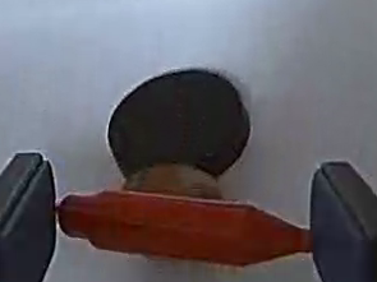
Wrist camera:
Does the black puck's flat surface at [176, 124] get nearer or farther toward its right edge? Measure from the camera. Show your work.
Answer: Normal (right, down, forward): x=-0.34, y=-0.58, z=-0.74
Result: Nearer
